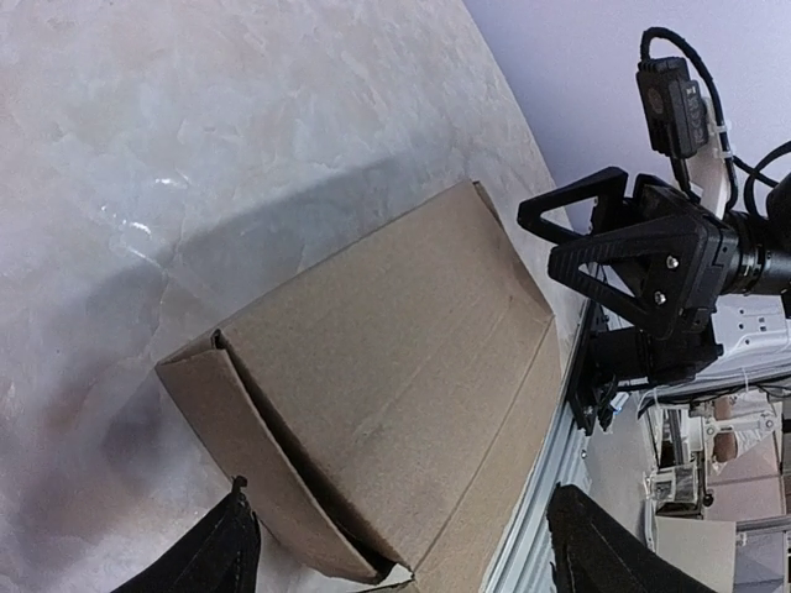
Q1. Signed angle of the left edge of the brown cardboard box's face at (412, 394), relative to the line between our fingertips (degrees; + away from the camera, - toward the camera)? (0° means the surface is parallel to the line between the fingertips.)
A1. -44

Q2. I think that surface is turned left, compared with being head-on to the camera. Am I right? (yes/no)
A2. no

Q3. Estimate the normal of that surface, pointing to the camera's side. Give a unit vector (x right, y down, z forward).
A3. (0.68, -0.33, -0.65)

